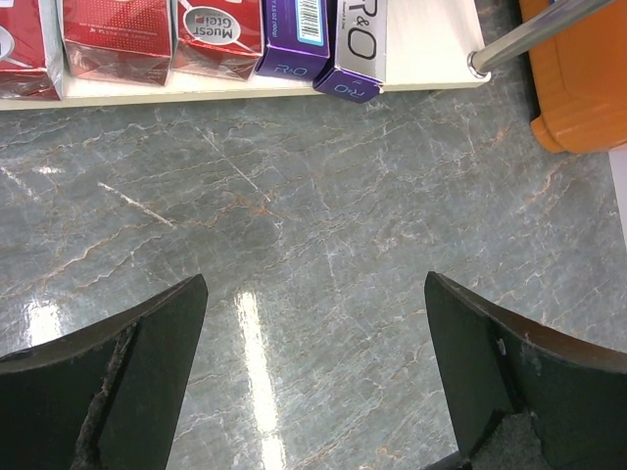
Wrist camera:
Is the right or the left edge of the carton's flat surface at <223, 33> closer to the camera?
The left edge.
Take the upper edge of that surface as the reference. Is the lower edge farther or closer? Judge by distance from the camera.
Closer.
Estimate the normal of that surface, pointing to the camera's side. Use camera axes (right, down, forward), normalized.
(0.43, -0.09, -0.90)
